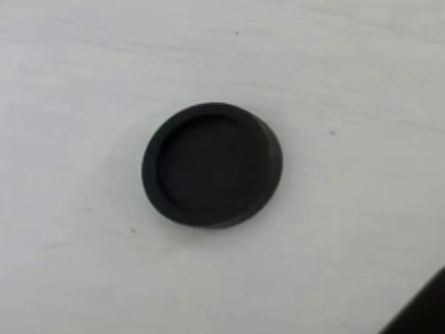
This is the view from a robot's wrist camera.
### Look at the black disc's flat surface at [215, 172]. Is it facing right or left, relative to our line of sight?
Left

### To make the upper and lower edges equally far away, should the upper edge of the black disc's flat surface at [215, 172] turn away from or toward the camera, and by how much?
Turn it toward the camera by 11 degrees

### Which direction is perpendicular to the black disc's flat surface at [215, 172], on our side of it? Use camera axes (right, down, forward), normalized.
(-0.42, -0.18, -0.89)

